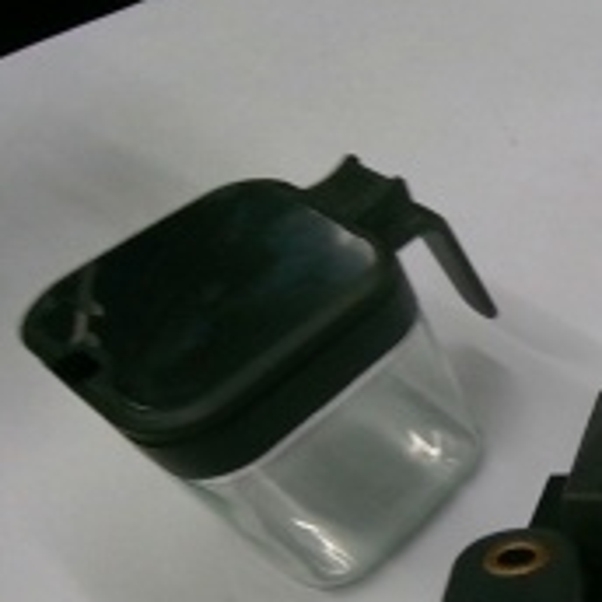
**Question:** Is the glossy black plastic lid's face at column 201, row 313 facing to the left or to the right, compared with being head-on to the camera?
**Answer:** To the left.

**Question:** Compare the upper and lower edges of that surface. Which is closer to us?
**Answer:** The lower edge.

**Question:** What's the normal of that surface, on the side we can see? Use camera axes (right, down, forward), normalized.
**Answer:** x=-0.39, y=-0.66, z=-0.65

